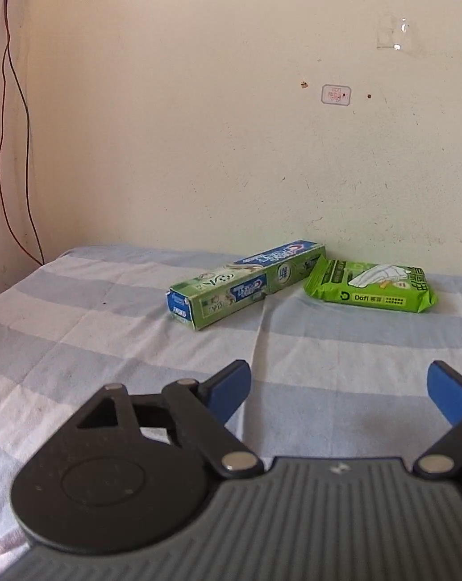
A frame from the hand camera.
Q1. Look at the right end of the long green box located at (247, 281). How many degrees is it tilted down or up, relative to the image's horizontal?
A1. Up by 25 degrees.

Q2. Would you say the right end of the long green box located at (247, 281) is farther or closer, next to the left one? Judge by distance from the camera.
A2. Farther.

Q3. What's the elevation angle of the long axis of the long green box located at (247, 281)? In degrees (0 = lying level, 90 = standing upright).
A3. 0 degrees.

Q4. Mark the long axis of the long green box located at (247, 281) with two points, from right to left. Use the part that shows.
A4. (324, 247) and (171, 317)

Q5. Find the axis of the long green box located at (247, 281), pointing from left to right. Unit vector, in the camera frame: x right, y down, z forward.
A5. (0.74, -0.34, 0.58)

